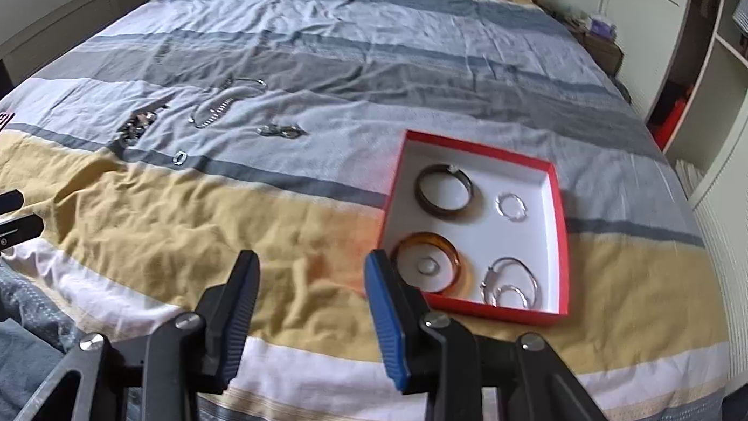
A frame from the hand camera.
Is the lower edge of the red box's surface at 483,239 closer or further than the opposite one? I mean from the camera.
Closer
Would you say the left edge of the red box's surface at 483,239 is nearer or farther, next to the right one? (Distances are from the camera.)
Nearer
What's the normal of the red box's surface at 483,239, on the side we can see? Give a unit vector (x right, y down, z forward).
x=0.09, y=-0.58, z=-0.81
